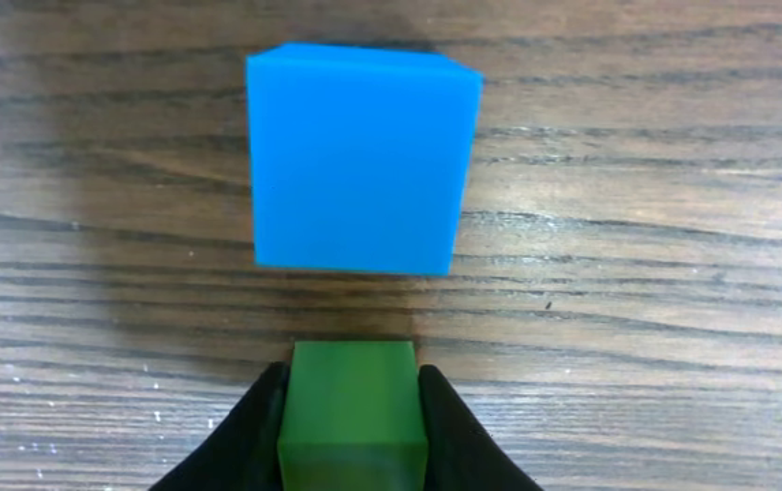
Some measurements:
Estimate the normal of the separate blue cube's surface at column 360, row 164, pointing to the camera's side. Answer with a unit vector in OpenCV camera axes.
[0.05, 0.40, -0.91]
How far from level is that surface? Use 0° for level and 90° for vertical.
3°
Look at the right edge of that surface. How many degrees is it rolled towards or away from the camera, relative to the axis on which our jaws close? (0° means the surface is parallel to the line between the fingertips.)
0°
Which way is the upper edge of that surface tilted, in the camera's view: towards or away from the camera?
Towards the camera
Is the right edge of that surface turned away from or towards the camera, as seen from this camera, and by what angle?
0°
